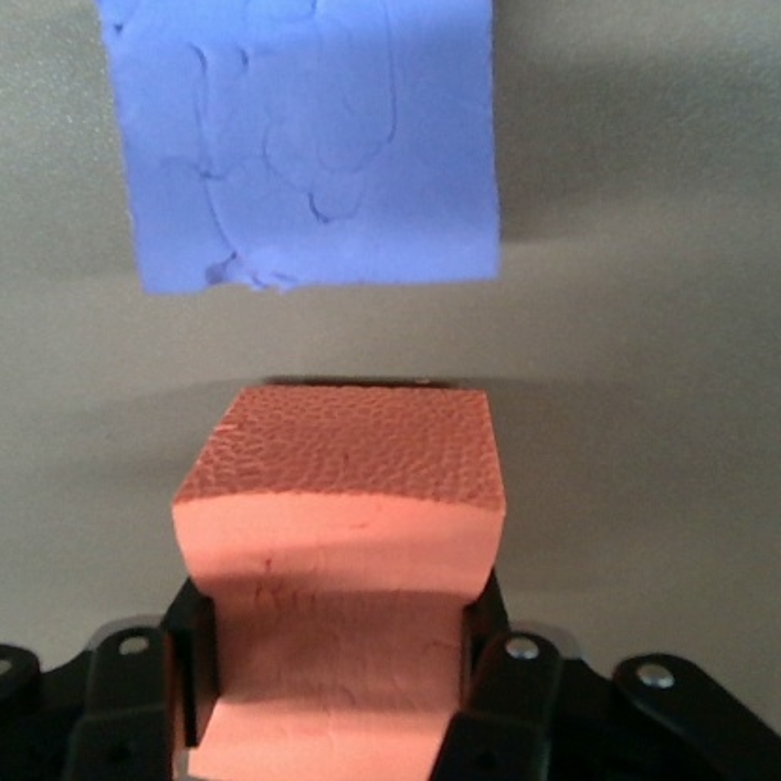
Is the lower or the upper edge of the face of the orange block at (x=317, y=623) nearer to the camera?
Upper

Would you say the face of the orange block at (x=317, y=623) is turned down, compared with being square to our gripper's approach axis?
Yes

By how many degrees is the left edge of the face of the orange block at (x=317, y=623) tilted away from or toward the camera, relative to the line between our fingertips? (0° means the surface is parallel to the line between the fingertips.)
Away by 1 degree

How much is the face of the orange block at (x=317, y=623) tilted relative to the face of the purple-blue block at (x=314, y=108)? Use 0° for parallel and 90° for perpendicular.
4 degrees

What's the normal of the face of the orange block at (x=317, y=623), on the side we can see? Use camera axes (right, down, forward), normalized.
(-0.03, 0.30, -0.95)

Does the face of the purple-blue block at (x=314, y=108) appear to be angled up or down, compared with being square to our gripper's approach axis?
Down

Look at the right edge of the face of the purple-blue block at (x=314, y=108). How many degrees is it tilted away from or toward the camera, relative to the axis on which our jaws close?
Toward by 1 degree

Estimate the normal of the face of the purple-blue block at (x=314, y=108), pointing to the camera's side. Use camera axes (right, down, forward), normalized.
(-0.02, 0.37, -0.93)

